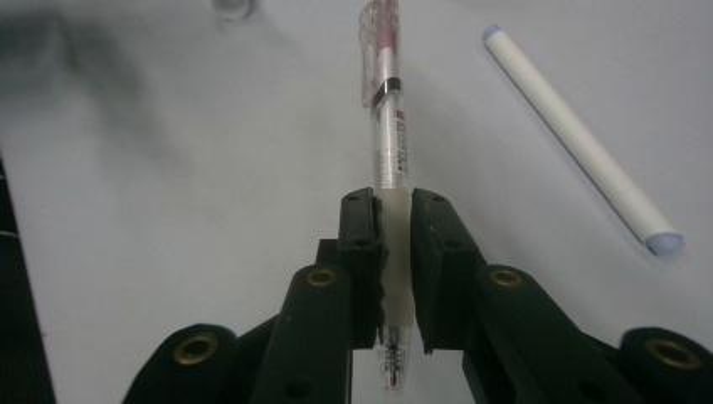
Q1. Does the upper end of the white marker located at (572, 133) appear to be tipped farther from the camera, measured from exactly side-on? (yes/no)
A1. Yes

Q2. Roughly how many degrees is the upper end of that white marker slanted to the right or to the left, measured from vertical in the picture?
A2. 40 deg left

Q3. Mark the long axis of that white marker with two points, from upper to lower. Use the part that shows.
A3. (486, 29) and (670, 251)

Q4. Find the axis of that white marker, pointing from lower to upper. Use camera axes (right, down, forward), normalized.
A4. (-0.32, -0.82, 0.47)

